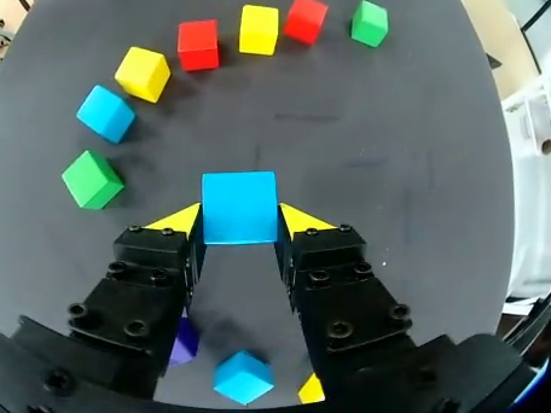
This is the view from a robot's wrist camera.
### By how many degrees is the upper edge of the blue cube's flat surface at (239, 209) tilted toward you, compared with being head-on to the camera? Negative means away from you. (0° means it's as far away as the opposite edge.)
-3

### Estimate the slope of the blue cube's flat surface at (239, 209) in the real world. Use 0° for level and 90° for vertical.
3 degrees

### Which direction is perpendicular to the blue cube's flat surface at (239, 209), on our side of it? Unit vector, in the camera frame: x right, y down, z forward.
[0.13, -0.06, -0.99]

